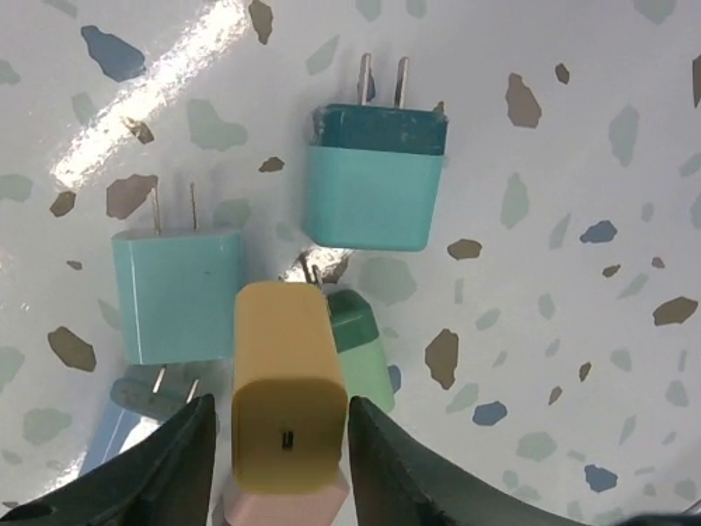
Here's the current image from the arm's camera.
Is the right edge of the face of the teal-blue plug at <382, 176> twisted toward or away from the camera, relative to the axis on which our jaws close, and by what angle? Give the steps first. Normal (right, down, forward): (0.23, 0.21, -0.95)
Line between the fingertips: (0.99, 0.01, 0.11)
Result: away by 7 degrees
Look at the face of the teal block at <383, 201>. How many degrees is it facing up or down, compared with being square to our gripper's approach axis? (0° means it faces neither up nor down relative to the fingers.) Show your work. Normal (right, down, forward): (0.22, 0.23, -0.95)
Fingers: (-0.08, -0.67, 0.74)
Result: up by 29 degrees
